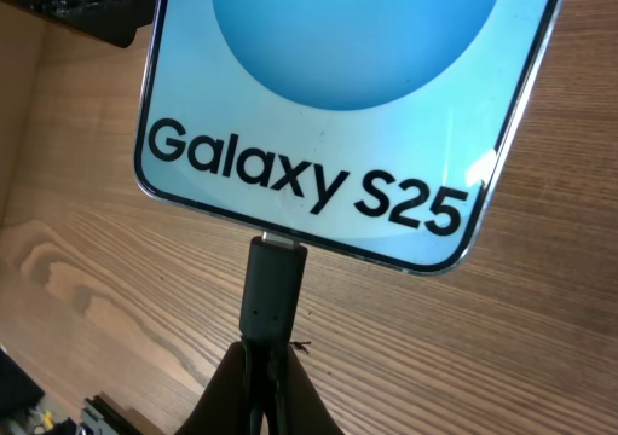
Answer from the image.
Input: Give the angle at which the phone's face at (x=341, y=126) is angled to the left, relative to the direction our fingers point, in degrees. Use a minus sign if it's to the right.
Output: 16
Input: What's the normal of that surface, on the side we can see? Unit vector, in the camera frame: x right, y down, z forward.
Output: (-0.15, 0.08, -0.98)
